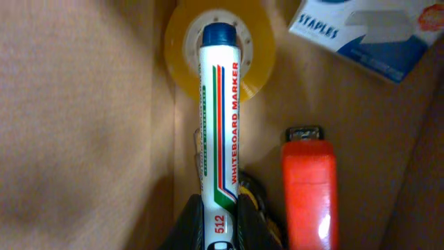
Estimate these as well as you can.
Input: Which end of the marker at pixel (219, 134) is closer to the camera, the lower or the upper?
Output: Upper.
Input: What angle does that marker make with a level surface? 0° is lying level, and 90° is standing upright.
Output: 7°.
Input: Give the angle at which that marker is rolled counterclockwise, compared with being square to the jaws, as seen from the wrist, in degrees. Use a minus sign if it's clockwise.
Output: -1
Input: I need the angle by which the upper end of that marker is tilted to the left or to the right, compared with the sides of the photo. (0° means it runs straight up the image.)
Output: 1° right.
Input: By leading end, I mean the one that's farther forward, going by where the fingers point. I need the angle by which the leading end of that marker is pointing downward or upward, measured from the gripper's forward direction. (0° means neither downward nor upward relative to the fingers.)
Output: 72° up.
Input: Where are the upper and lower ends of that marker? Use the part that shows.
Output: (221, 23) and (217, 249)
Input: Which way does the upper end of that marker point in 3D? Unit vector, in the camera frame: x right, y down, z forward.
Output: x=0.02, y=-0.99, z=-0.14
